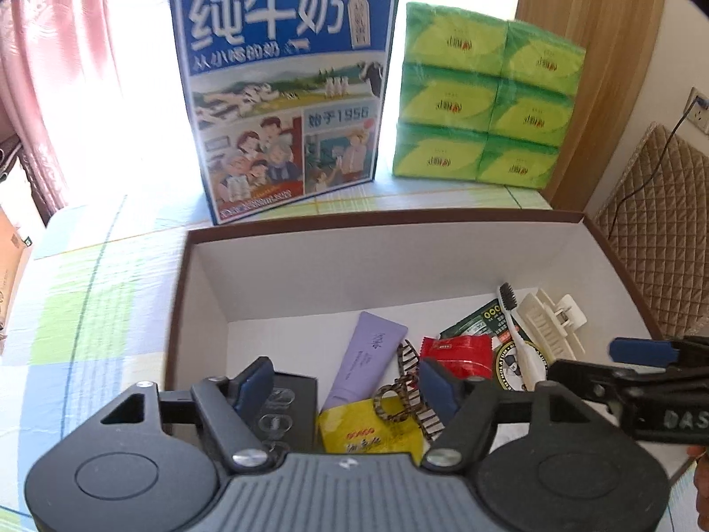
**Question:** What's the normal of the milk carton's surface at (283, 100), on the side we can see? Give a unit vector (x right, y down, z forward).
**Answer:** [0.48, 0.69, -0.54]

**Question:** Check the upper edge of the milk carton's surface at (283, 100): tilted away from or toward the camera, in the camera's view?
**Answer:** toward

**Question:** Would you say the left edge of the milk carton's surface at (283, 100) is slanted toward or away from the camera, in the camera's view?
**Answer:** toward

